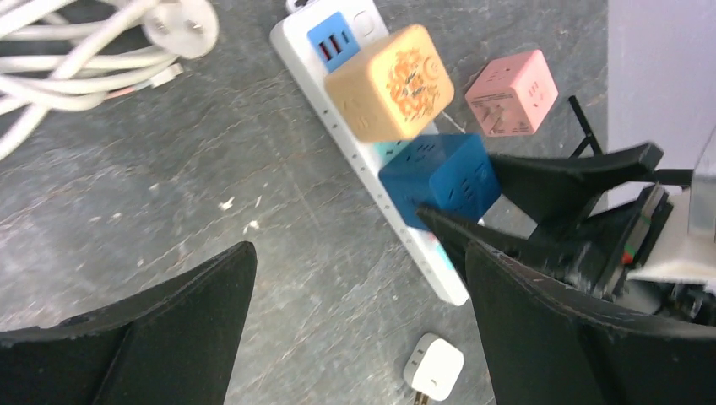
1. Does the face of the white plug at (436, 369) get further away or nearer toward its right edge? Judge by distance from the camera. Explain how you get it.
Normal (right, down, forward): (0.51, 0.12, -0.85)
Result: Further away
